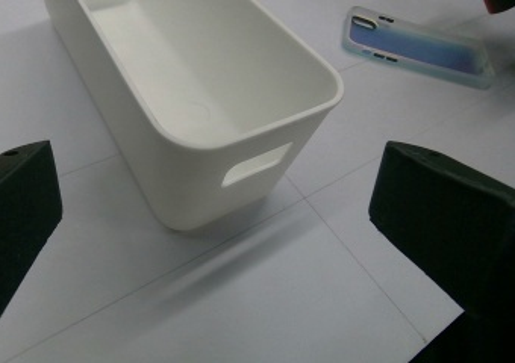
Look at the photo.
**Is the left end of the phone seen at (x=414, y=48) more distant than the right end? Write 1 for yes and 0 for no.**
0

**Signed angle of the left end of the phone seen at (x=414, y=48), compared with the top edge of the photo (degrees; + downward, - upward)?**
-15

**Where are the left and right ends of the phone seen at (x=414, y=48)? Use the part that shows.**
(x=342, y=27) and (x=501, y=71)

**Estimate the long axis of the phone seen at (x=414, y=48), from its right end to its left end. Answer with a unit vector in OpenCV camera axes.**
(-0.94, -0.31, -0.09)

